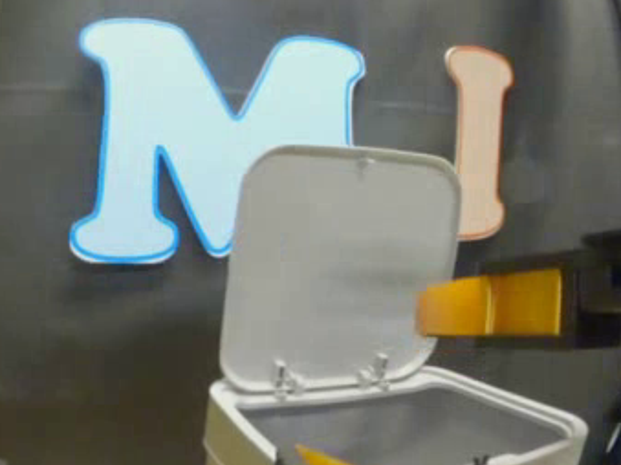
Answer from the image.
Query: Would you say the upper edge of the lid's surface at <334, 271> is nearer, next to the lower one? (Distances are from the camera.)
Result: yes
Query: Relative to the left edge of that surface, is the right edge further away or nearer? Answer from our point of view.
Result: further away
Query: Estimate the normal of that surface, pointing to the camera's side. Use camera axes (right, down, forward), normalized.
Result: x=0.46, y=0.11, z=-0.88
